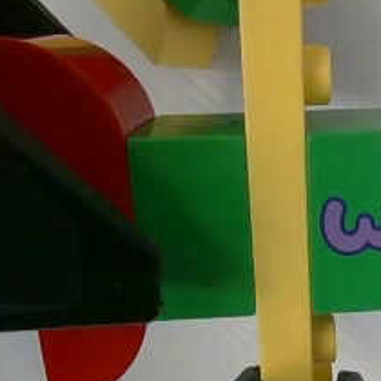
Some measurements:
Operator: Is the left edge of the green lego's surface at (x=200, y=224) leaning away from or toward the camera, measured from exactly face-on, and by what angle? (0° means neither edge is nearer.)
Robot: Away by 8 deg.
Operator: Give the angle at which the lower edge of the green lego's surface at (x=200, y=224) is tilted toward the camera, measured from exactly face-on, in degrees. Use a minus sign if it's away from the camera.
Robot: -14
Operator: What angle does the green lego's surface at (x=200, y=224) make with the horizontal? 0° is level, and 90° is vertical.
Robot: 25 deg.
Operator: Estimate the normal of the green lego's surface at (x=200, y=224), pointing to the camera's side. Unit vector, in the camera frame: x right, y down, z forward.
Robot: (-0.15, 0.20, -0.97)
